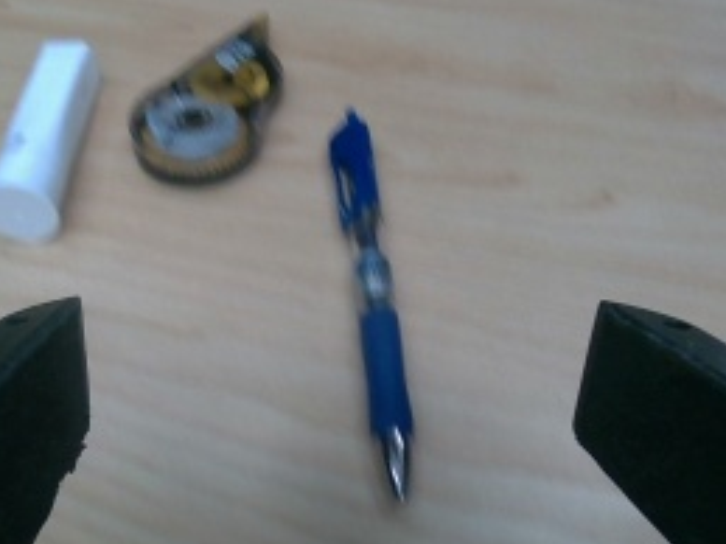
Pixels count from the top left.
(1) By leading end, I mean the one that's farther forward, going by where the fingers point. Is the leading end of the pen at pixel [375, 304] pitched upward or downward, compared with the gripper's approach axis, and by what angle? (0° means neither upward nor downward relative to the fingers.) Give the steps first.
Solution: Ends: upper [343, 112]; lower [406, 500]
Axis, lower to upper (right, down, forward): (-0.12, -0.77, 0.63)
Fingers: (-0.15, -0.26, 0.96)
Result: Up by 36 deg
